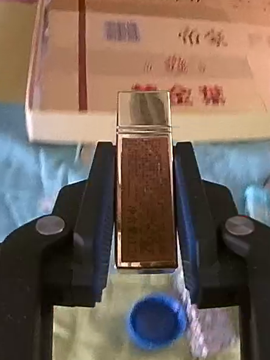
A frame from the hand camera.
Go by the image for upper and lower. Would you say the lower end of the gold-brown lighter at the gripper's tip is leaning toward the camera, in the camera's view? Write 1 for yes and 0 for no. 1
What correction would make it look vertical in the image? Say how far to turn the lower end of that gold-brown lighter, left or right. 0 deg
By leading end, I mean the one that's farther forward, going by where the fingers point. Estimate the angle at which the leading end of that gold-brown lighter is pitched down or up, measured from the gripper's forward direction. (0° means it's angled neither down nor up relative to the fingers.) 34 deg up
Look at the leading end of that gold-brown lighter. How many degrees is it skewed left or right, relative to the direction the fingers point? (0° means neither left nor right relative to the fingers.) 0 deg
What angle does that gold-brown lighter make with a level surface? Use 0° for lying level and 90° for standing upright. 7 deg
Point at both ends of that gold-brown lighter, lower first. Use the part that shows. x=144, y=271 and x=145, y=91
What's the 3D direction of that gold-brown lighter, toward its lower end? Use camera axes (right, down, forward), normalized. (-0.02, 0.93, -0.37)
